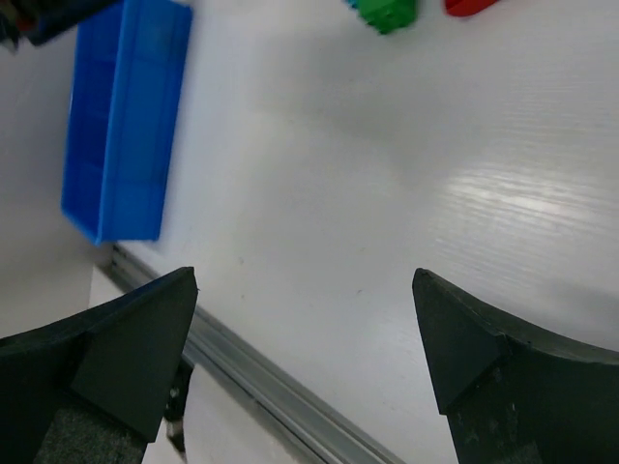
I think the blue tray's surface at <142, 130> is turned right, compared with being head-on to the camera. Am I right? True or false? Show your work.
Normal (right, down, forward): [0.72, 0.28, -0.63]
Result: true

